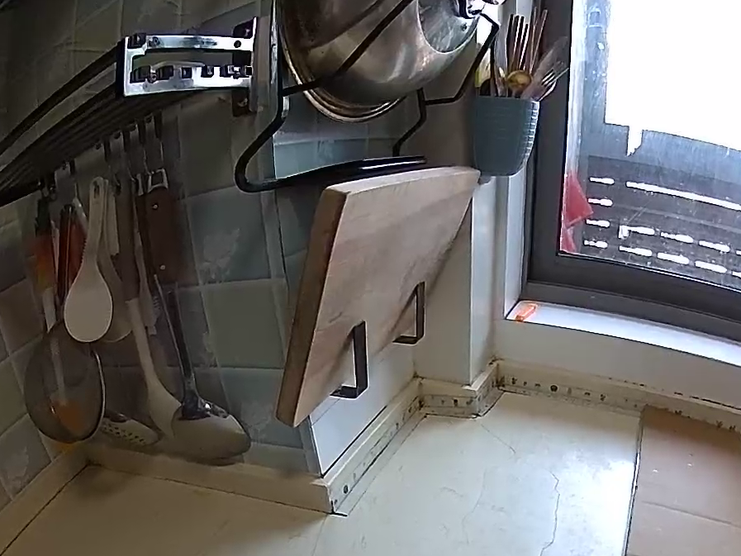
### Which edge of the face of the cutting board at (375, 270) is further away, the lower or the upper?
lower

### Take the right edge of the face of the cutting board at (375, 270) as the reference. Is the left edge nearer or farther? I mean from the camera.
nearer

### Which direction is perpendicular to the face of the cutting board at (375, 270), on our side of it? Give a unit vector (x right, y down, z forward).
x=0.85, y=0.38, z=-0.37

